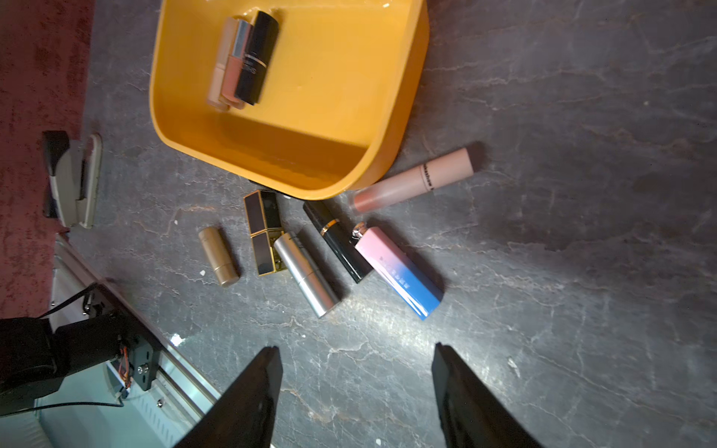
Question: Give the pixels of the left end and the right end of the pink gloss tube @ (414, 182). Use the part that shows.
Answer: (352, 205) and (485, 155)

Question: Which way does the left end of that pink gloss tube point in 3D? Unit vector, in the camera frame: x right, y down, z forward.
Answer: x=-0.85, y=0.26, z=0.46

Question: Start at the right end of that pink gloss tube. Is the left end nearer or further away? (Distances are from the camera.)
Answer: further away

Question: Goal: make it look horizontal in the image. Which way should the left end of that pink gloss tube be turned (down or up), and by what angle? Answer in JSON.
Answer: {"turn": "up", "degrees": 21}

